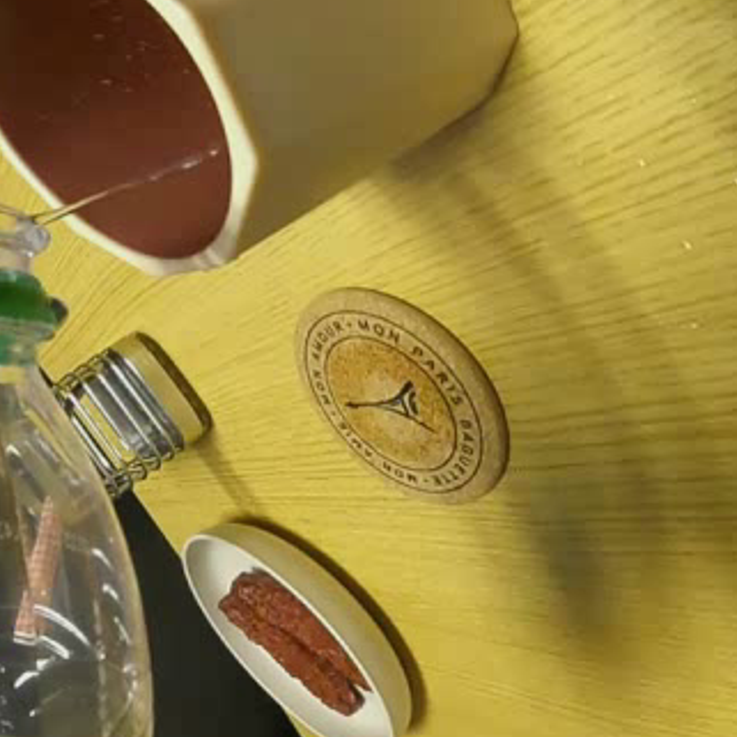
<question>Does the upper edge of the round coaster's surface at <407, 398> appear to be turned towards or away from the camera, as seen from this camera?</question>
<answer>Towards.</answer>
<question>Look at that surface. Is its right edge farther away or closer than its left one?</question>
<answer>Closer.</answer>
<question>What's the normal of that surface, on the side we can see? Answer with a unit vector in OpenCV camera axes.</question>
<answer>(-0.59, 0.52, -0.62)</answer>
